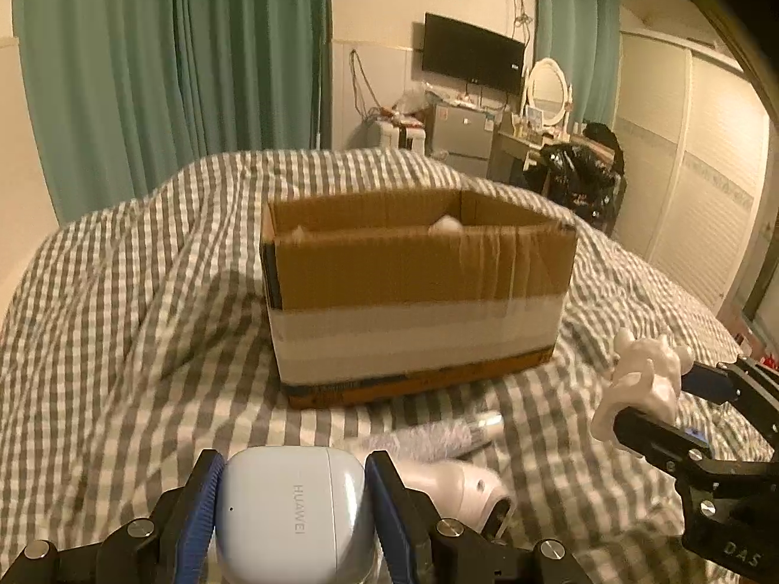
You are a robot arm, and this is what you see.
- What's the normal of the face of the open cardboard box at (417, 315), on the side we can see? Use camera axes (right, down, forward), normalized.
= [0.29, 0.39, -0.87]
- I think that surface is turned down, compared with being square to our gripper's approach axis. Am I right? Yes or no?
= yes
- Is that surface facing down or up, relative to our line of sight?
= down
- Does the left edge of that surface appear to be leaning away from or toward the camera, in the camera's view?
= toward
